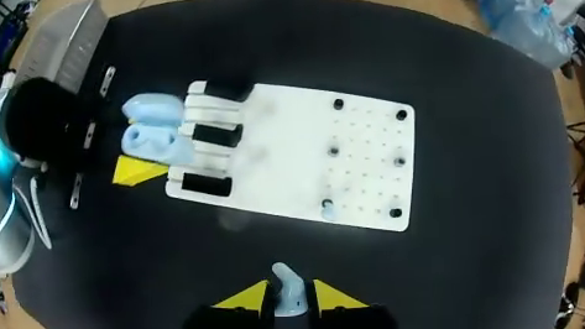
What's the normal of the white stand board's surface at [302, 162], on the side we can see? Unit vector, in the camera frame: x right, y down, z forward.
[-0.05, -0.20, -0.98]
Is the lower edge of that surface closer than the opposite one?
yes
